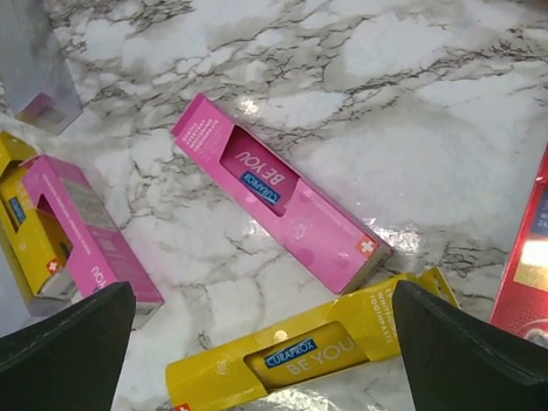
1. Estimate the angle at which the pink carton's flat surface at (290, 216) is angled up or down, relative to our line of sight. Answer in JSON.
{"direction": "up", "degrees": 11}
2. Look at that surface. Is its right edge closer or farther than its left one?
closer
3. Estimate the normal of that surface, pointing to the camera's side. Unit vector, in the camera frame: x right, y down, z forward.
[-0.46, -0.19, -0.86]
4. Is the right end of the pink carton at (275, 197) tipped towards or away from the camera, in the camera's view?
towards
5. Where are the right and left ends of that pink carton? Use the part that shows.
(366, 280) and (183, 112)
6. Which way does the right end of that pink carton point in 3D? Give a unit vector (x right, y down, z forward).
[0.63, 0.59, -0.51]
